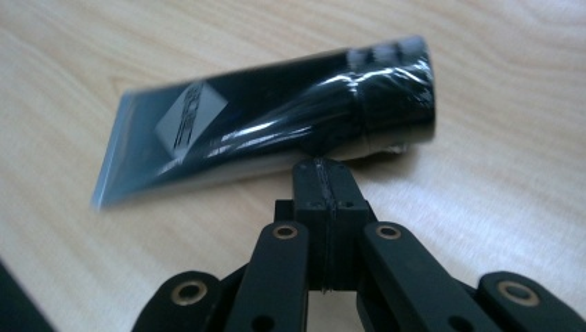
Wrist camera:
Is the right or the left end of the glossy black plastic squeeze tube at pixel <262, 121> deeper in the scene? Left
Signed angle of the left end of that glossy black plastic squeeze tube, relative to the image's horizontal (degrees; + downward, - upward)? 11
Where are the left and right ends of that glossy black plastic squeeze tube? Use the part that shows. <78, 157> and <434, 89>
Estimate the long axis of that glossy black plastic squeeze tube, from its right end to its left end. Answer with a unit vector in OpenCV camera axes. x=-0.95, y=0.13, z=0.28
